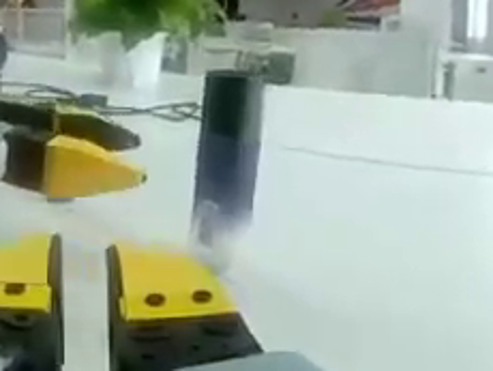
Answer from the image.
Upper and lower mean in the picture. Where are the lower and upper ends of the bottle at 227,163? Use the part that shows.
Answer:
218,256 and 232,69
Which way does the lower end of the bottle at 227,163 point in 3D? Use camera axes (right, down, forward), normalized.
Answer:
(-0.06, 0.94, 0.33)
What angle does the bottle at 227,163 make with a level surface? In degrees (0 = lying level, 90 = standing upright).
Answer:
89 degrees
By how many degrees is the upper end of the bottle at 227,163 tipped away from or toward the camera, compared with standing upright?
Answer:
Toward the camera by 1 degree
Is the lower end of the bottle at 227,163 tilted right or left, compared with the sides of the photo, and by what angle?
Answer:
Left by 4 degrees
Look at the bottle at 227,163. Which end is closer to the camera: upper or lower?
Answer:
The upper end
